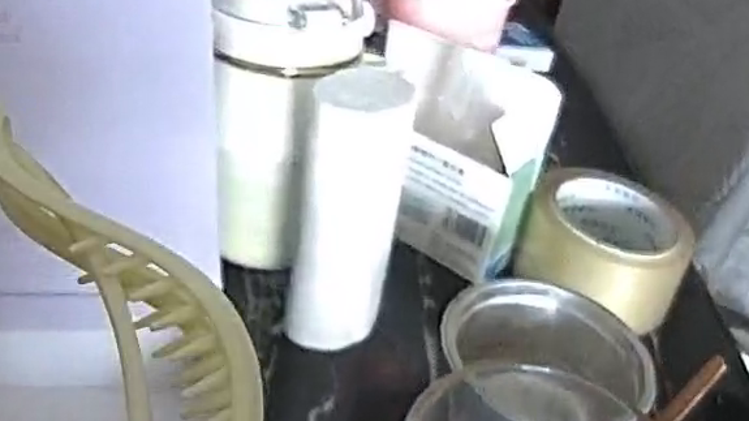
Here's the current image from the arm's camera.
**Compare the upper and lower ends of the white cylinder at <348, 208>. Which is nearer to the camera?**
upper

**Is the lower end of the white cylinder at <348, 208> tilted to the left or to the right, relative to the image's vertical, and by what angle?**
left by 7 degrees

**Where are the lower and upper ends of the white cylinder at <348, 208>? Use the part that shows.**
<329, 352> and <363, 64>

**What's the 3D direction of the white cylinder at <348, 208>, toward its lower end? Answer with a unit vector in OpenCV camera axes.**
x=-0.12, y=0.84, z=0.53

